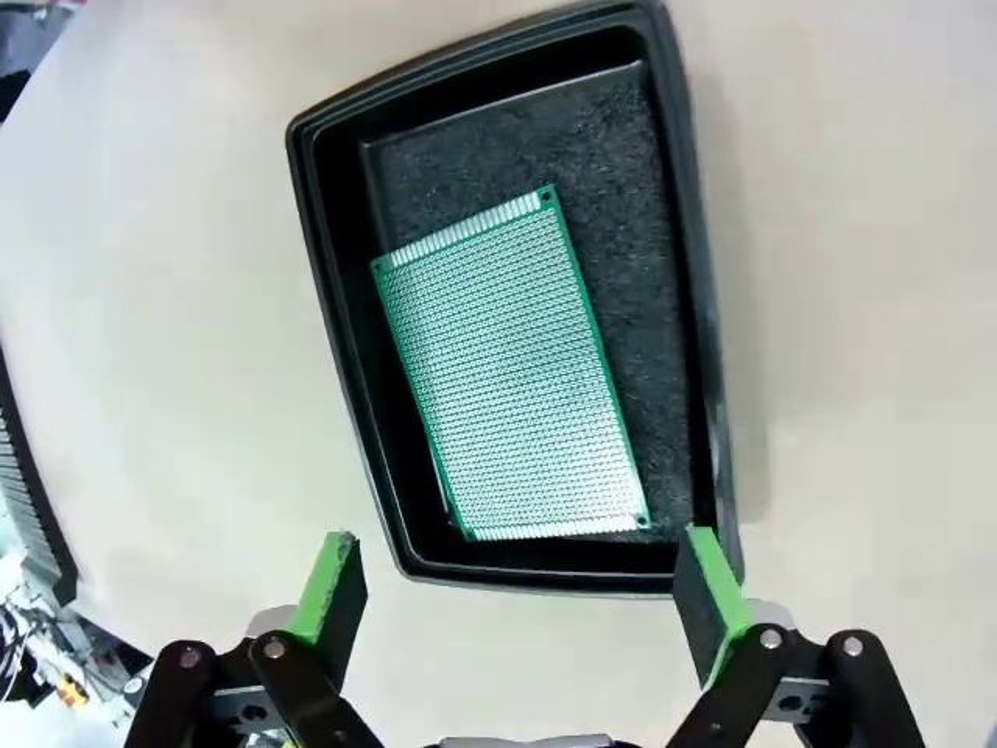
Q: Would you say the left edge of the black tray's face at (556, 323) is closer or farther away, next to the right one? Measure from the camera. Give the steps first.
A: Normal (right, down, forward): [-0.40, 0.25, -0.88]
Result: farther away
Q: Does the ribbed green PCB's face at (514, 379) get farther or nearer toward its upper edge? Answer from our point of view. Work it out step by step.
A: Normal (right, down, forward): [-0.41, 0.27, -0.87]
Result: nearer
